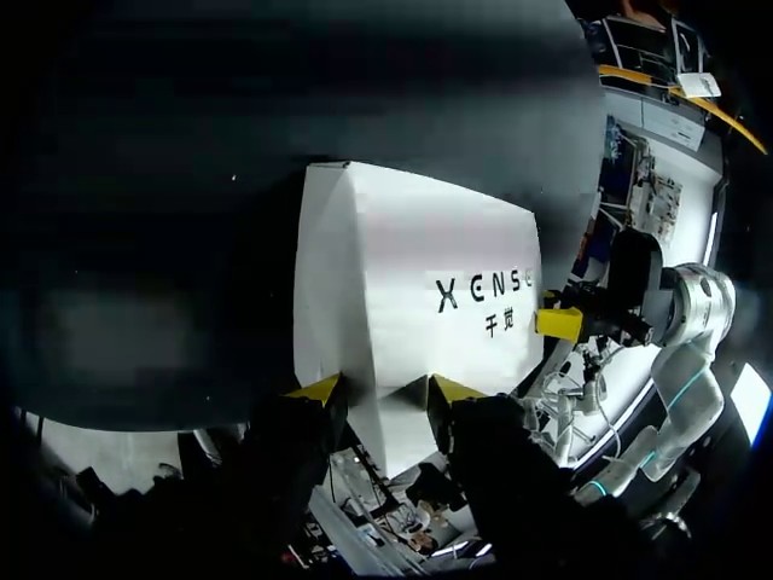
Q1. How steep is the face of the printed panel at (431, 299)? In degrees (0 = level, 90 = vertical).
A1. 23 deg

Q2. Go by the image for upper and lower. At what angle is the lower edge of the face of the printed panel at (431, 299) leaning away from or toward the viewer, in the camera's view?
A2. 6 deg away from the viewer

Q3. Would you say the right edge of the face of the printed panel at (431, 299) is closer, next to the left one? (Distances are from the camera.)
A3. no

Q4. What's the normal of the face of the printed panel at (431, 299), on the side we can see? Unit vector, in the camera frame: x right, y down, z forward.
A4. x=0.60, y=0.05, z=-0.80

